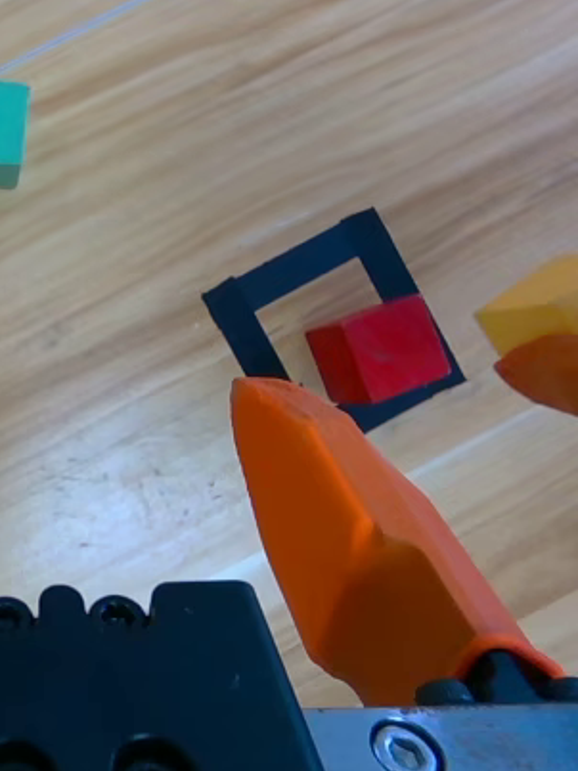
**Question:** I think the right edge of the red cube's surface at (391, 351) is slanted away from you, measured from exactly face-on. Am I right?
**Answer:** Yes.

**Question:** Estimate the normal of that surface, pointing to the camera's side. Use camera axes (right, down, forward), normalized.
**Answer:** x=0.37, y=0.00, z=-0.93

